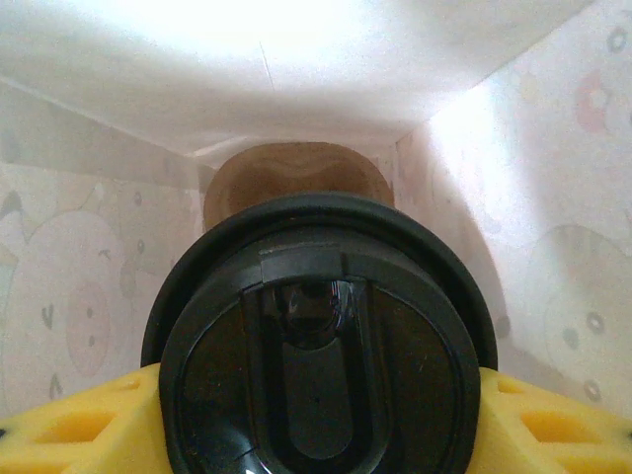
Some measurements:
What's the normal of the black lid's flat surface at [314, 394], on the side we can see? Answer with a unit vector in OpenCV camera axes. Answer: x=0.02, y=0.02, z=-1.00
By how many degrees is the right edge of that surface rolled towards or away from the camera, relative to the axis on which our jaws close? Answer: Away from the camera by 2°
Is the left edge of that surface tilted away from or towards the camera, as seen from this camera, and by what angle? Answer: Towards the camera by 1°
